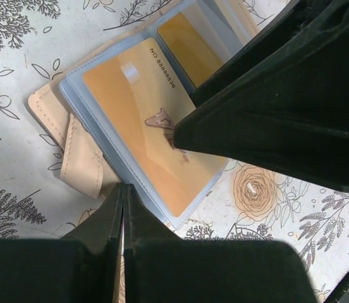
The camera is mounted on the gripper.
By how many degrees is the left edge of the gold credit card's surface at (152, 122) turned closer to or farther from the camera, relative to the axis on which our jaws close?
Closer by 26 degrees
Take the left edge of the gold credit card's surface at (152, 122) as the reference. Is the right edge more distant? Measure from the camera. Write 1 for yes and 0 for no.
1
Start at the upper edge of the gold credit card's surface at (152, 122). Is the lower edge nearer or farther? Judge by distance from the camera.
Nearer
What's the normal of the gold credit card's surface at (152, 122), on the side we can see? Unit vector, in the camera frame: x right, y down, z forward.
x=0.58, y=-0.12, z=-0.80
